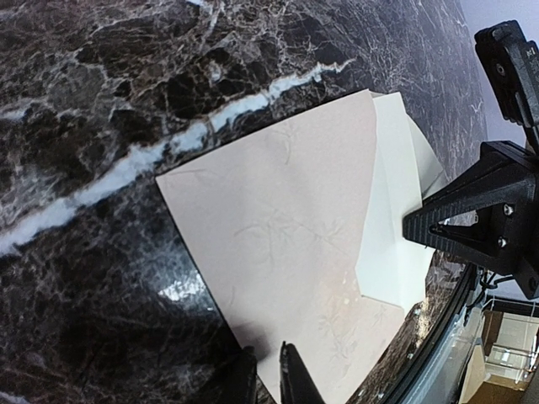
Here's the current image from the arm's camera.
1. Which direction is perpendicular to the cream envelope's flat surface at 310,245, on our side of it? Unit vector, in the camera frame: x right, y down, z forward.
x=0.62, y=0.04, z=-0.78
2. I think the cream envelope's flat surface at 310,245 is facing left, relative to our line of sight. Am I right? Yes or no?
No
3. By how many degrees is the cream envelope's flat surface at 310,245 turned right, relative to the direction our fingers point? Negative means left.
40
